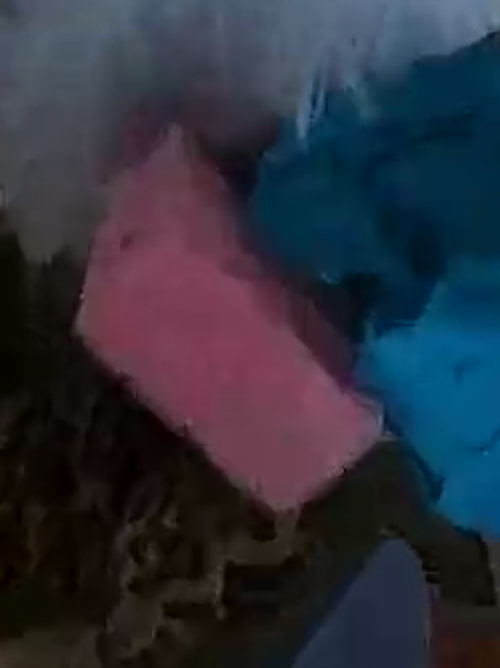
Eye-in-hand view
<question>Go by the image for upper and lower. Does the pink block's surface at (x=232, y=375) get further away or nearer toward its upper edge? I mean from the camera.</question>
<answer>Nearer</answer>
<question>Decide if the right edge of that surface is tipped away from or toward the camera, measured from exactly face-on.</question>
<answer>Toward</answer>
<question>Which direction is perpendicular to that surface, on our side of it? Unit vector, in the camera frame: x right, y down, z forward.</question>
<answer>[-0.46, 0.32, -0.83]</answer>
